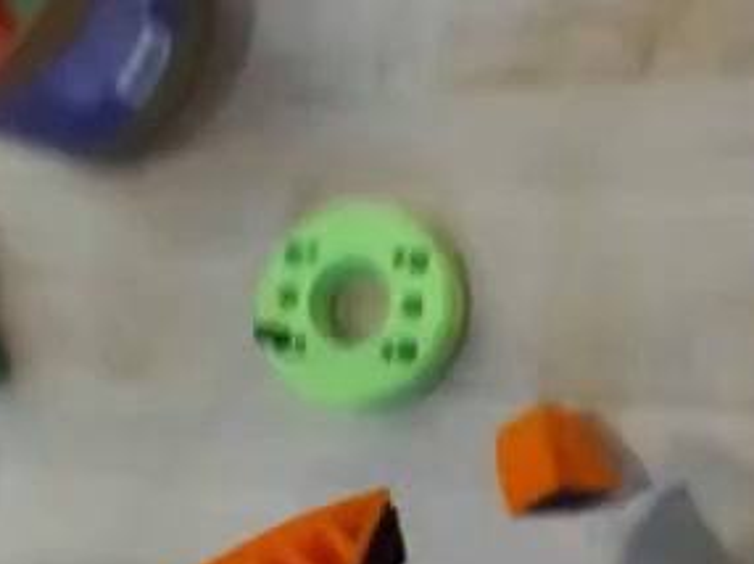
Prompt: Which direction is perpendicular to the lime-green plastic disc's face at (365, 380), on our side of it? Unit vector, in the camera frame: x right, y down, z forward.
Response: x=-0.45, y=-0.22, z=-0.87

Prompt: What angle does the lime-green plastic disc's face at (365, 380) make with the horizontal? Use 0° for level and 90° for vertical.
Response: 1°

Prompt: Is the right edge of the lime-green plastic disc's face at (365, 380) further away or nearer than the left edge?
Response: Nearer

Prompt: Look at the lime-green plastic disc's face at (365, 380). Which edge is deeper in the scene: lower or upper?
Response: Upper

